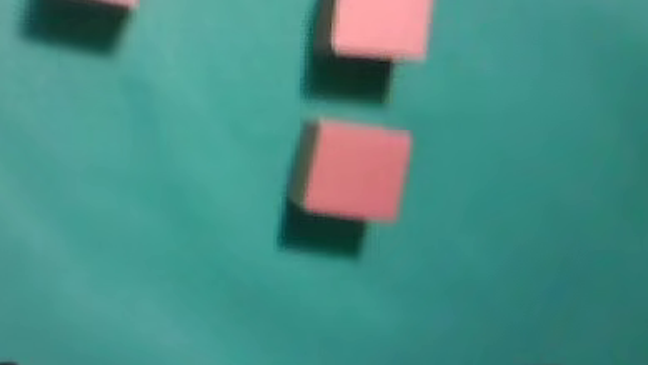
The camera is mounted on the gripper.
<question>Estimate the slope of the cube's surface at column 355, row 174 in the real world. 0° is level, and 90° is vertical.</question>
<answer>9°</answer>
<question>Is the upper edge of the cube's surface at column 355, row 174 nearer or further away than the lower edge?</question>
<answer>Nearer</answer>
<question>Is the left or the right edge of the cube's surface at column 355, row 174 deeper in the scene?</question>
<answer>The right edge</answer>
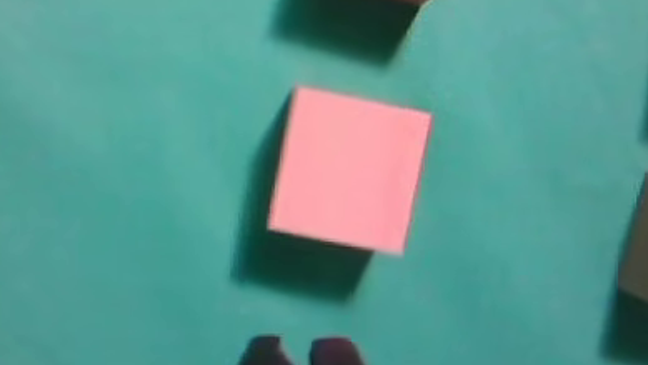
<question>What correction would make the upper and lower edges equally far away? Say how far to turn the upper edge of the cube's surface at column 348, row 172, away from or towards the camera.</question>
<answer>Turn it away from the camera by 6°</answer>
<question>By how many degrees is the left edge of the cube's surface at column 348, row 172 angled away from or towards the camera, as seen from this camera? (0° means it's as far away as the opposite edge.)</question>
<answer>Towards the camera by 5°</answer>
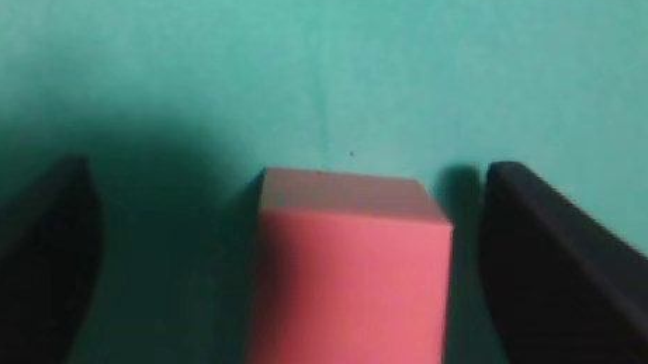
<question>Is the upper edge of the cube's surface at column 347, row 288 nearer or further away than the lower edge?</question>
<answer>Nearer</answer>
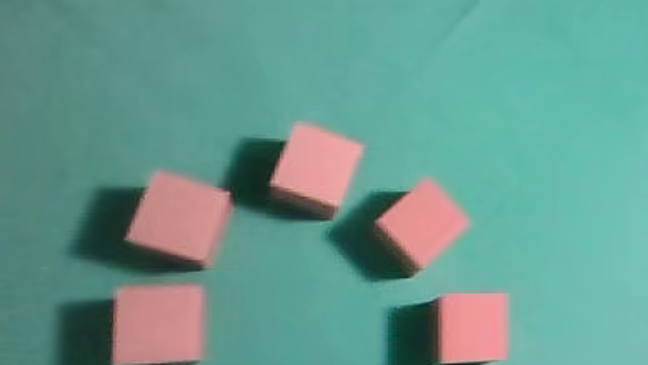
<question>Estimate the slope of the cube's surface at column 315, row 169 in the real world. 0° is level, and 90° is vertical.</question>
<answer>2°</answer>
